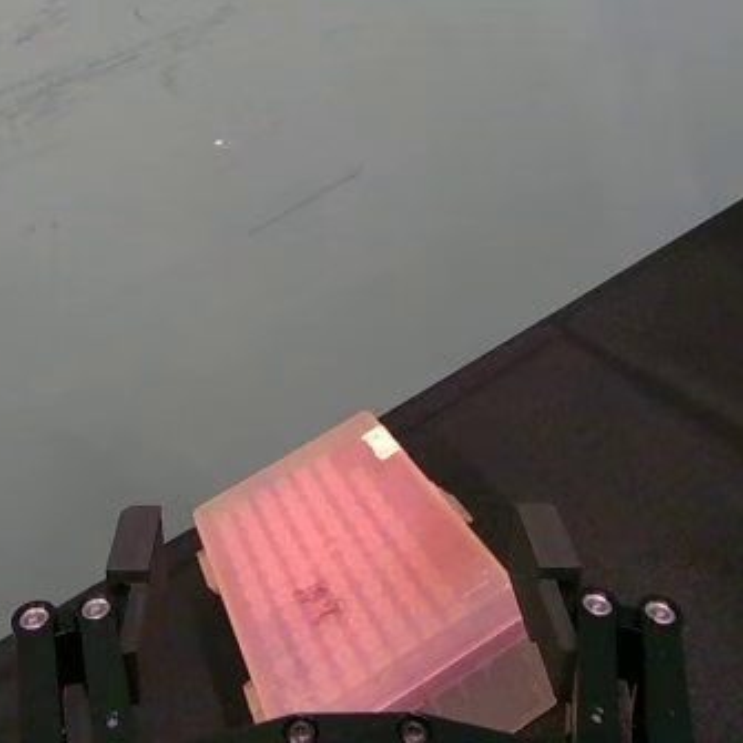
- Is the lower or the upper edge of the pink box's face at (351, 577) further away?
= Upper
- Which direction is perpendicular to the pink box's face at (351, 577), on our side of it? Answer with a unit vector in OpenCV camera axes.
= [-0.31, -0.78, -0.55]
